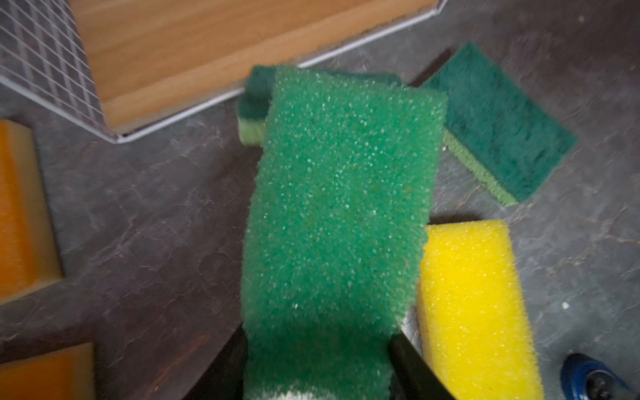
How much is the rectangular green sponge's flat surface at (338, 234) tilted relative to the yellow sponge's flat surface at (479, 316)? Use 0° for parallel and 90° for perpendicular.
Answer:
3°
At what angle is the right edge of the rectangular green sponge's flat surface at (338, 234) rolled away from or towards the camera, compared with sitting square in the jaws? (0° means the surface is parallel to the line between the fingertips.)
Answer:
0°
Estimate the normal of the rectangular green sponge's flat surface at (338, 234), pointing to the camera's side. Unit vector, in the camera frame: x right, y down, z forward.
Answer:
x=0.03, y=-0.16, z=-0.99
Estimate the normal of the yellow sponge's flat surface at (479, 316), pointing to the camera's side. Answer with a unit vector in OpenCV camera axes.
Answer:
x=0.07, y=-0.19, z=-0.98
